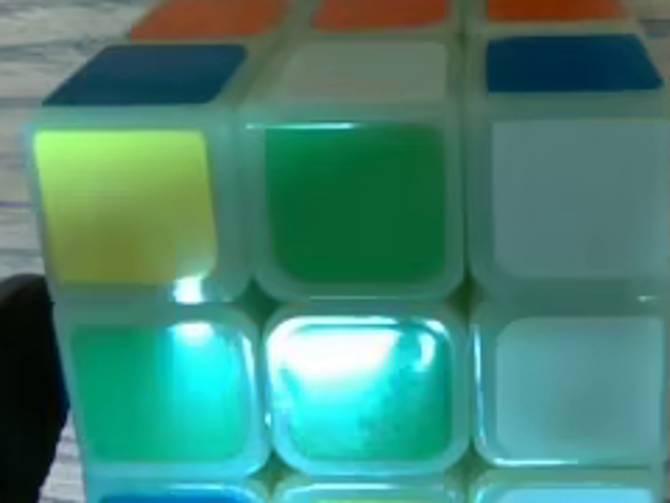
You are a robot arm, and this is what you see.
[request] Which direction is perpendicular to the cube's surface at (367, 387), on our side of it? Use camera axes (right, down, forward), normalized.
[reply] (-0.14, 0.51, -0.85)
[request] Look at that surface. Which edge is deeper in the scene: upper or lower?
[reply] lower
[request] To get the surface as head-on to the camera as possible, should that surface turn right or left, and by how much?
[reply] turn it right by 7 degrees
